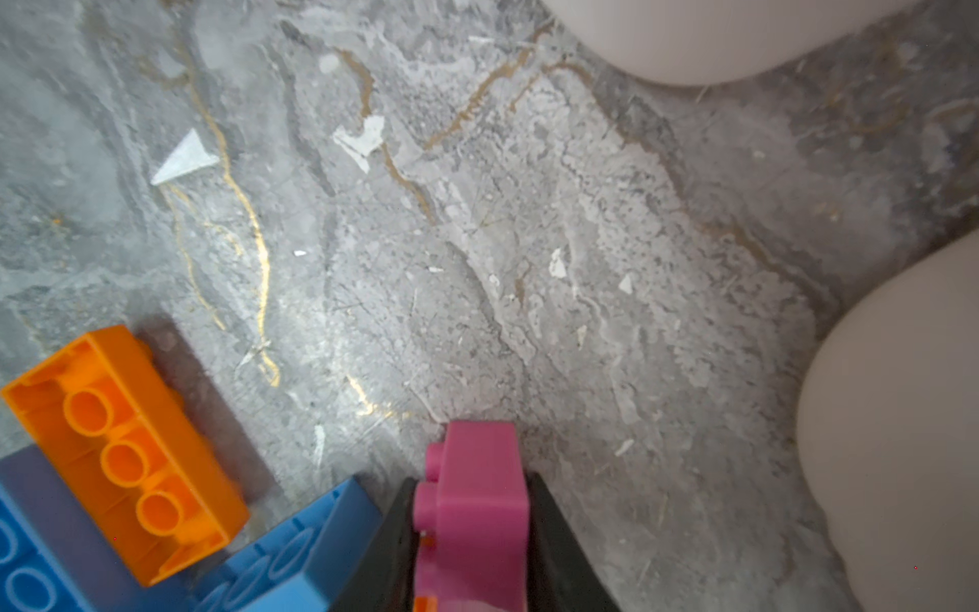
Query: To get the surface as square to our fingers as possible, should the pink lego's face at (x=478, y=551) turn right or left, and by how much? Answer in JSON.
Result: {"turn": "right", "degrees": 2}
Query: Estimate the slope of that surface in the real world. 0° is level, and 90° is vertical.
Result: 7 degrees
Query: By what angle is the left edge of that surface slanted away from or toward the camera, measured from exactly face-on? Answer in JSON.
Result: {"direction": "toward", "degrees": 1}
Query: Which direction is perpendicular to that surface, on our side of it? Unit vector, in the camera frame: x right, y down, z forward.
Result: (0.05, 0.06, -1.00)
